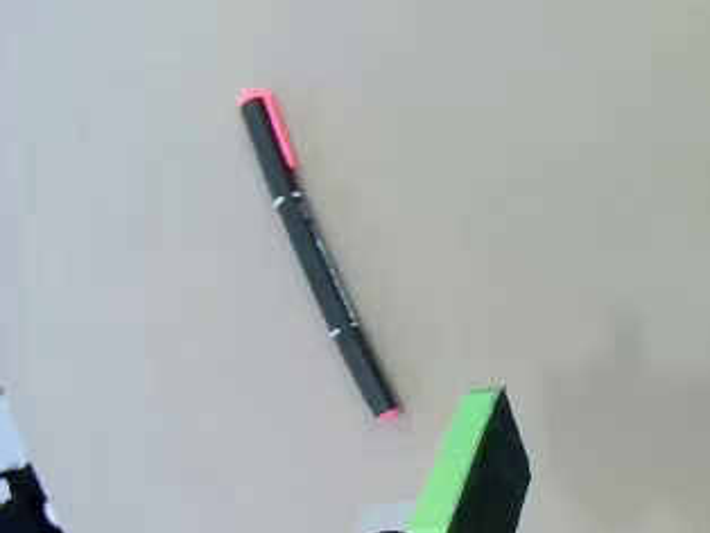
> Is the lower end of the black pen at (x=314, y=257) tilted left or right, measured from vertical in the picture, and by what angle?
Right by 23°.
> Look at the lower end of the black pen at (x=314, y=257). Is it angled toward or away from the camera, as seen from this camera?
Toward the camera.
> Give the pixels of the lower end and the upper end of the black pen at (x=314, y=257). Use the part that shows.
(x=390, y=421) and (x=250, y=88)
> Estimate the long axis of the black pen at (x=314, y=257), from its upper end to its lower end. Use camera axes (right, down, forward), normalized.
(0.40, 0.88, -0.26)
